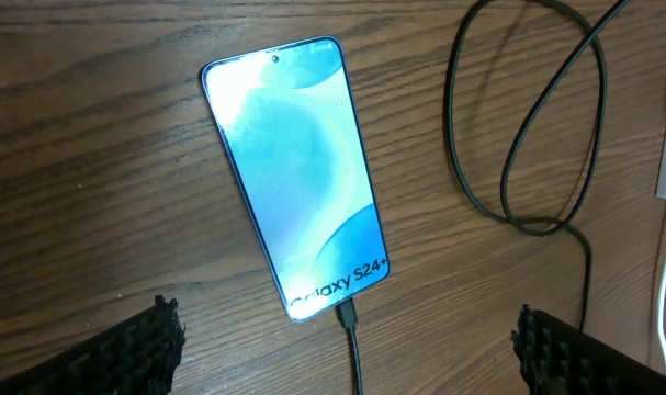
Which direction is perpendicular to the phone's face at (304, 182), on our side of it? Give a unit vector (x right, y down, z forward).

(0.38, 0.25, -0.89)

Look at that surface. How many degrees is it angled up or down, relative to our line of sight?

13 degrees down.

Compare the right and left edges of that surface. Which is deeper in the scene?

Right.

